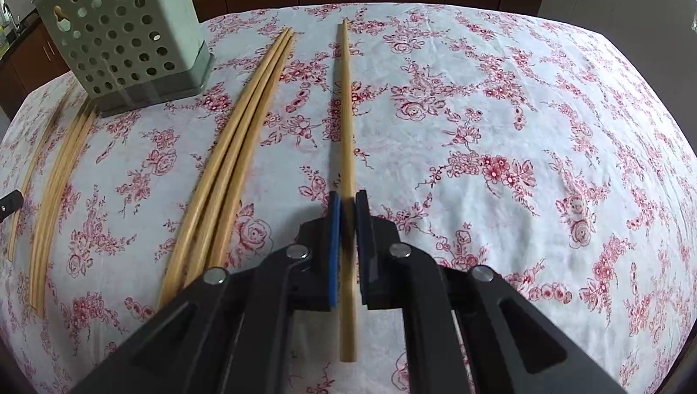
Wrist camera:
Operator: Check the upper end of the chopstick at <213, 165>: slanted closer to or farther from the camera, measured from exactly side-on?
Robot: Farther.
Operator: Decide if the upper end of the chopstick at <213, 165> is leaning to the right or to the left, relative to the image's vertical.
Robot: Right.
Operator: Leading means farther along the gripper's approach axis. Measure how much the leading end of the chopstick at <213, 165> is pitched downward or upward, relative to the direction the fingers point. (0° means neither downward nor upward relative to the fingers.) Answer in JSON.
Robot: {"direction": "up", "degrees": 35}
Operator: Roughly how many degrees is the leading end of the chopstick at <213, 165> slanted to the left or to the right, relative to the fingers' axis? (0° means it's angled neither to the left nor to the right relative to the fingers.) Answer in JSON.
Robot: {"direction": "right", "degrees": 8}
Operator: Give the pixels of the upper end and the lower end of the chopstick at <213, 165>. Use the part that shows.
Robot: <287, 27> and <164, 310>
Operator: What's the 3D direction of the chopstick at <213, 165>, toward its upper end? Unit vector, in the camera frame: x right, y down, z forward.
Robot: (0.12, -0.89, 0.44)
